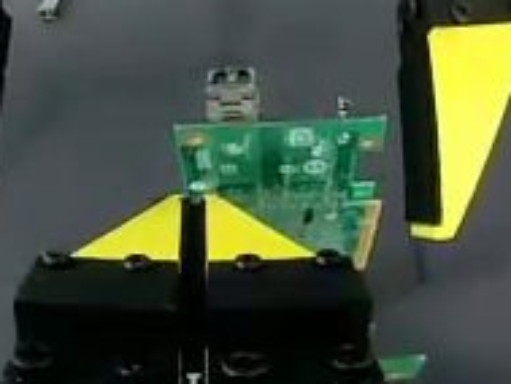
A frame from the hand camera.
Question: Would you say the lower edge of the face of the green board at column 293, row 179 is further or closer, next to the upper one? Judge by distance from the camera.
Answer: Further

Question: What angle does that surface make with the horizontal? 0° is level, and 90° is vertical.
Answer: 87 degrees

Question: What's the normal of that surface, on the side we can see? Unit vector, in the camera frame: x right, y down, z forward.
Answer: [-0.01, 0.79, -0.61]

